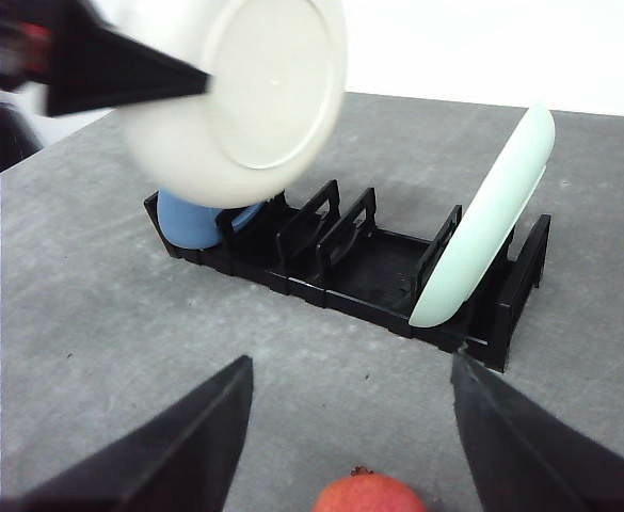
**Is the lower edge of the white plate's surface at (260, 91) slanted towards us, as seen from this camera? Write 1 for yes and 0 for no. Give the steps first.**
Normal (right, down, forward): (0.63, 0.45, -0.63)
Result: 0

